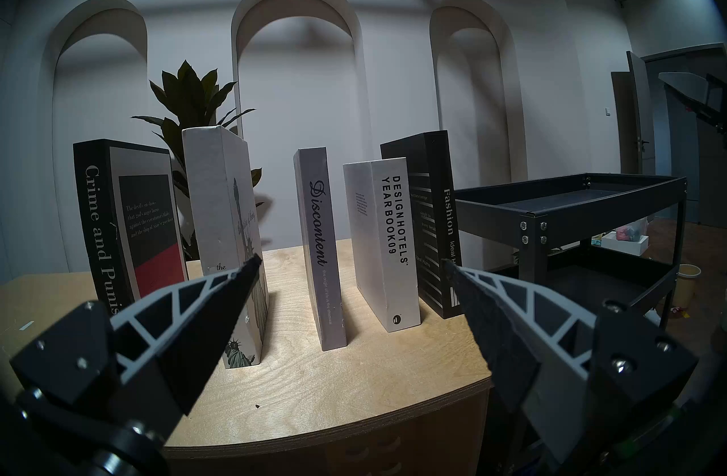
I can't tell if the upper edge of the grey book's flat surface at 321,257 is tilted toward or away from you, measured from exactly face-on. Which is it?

toward

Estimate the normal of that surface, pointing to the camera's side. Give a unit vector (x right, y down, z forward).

x=0.23, y=0.24, z=-0.94

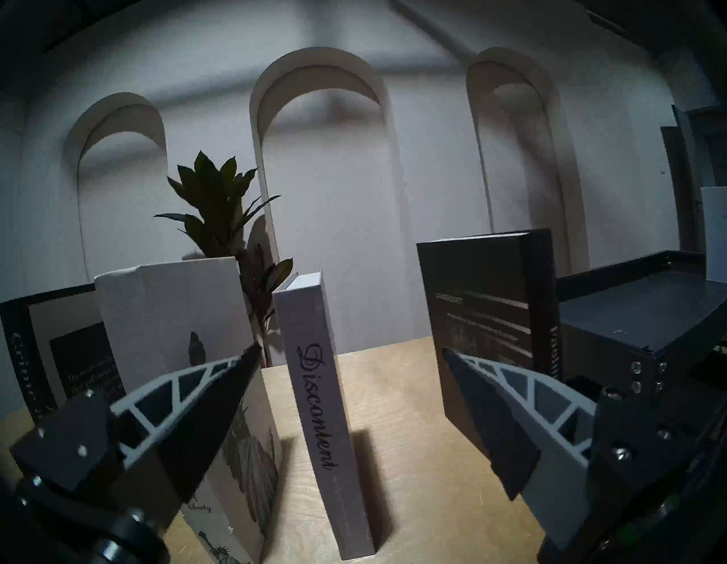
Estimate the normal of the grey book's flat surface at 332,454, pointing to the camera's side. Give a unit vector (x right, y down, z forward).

x=0.10, y=0.12, z=-0.99

